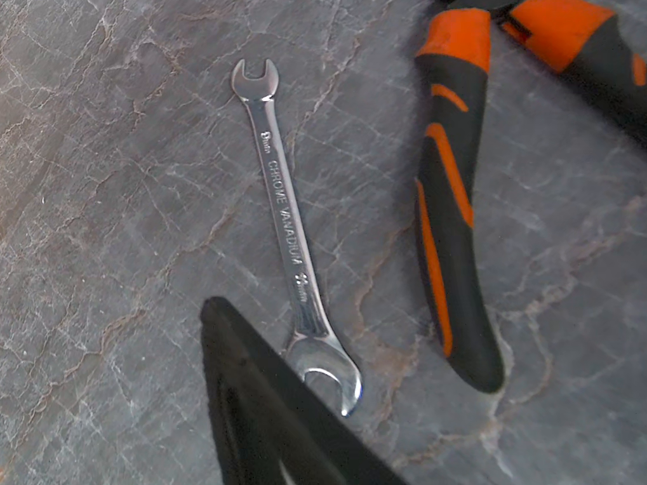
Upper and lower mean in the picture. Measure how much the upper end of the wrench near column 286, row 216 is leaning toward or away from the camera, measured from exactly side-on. 6° away from the camera.
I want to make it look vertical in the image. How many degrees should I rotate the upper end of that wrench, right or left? Turn it 13° right.
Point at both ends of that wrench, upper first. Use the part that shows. column 249, row 57 and column 333, row 415
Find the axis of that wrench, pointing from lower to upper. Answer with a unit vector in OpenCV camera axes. x=-0.16, y=-0.99, z=0.04
